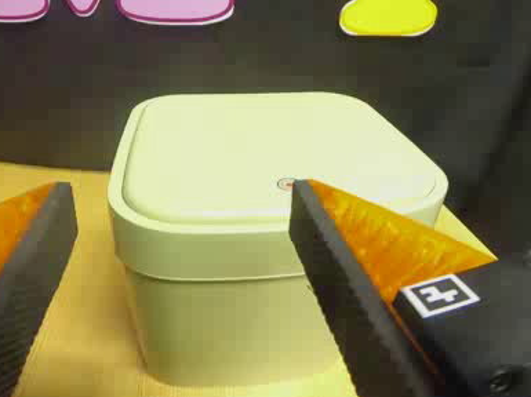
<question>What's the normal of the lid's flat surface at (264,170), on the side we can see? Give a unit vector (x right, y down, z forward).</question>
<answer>x=0.09, y=-0.80, z=-0.60</answer>
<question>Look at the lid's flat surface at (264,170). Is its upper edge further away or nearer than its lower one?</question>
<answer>further away</answer>
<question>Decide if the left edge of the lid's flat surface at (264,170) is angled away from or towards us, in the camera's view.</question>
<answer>towards</answer>
